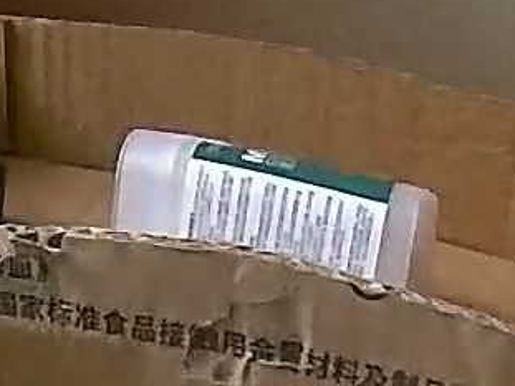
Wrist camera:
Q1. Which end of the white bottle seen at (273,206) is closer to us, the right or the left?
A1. Right.

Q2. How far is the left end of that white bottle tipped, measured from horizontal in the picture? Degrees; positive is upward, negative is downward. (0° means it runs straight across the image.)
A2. 13

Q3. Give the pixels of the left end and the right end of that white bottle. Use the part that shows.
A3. (113,172) and (430,248)

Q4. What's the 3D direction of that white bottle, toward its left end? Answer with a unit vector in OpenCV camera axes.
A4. (-0.97, -0.19, 0.18)

